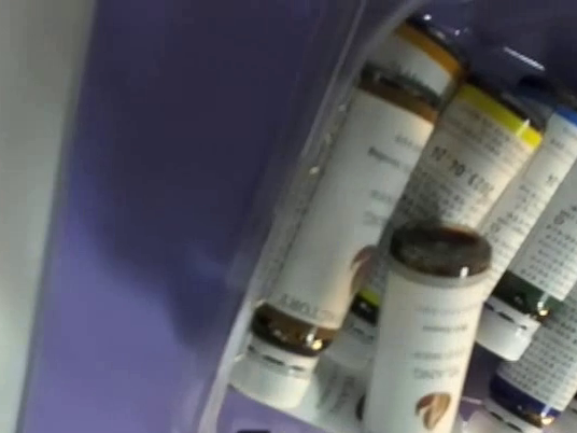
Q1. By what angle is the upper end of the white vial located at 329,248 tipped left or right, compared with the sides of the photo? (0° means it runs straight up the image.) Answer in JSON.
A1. {"direction": "right", "degrees": 25}

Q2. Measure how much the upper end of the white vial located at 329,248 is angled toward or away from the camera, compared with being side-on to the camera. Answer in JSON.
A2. {"direction": "toward", "degrees": 10}

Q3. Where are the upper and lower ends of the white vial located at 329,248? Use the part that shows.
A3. 406,83 and 259,401

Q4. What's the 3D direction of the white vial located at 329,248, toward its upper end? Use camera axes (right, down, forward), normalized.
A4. x=0.40, y=-0.90, z=-0.15

